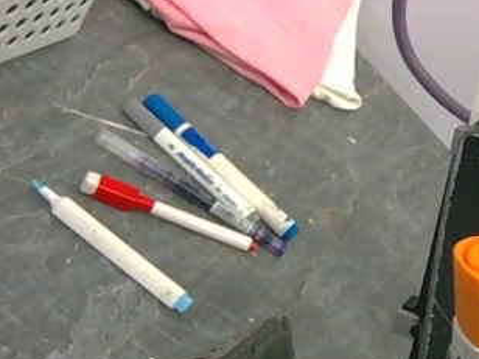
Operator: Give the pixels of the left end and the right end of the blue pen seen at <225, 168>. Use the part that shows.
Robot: <148, 95> and <295, 235>
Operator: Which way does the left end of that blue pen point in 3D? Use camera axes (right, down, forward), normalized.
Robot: (-0.68, -0.69, 0.26)
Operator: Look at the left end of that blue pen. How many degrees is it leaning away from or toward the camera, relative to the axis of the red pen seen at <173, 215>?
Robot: 32 deg away from the camera
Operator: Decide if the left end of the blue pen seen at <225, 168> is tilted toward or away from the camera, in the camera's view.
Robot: away from the camera
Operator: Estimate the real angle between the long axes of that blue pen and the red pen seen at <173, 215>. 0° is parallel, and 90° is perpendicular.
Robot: 38 deg
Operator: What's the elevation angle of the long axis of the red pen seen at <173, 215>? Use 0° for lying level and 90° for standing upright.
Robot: 3 deg
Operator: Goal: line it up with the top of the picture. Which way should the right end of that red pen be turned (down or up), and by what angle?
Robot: turn it 21 deg up
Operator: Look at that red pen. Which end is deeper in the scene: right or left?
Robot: the right end
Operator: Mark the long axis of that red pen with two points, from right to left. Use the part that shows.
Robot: <256, 247> and <83, 180>
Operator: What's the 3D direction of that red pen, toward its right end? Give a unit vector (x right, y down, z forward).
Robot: (0.87, 0.40, 0.28)
